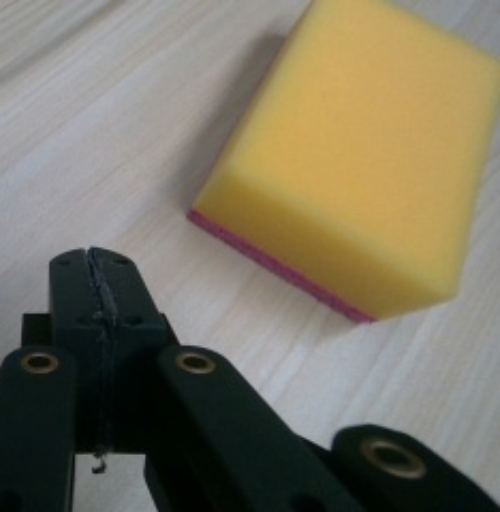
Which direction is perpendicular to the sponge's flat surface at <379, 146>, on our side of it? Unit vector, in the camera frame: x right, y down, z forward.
(0.48, -0.36, -0.80)
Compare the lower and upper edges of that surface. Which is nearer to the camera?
The lower edge
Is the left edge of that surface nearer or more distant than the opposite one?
Nearer
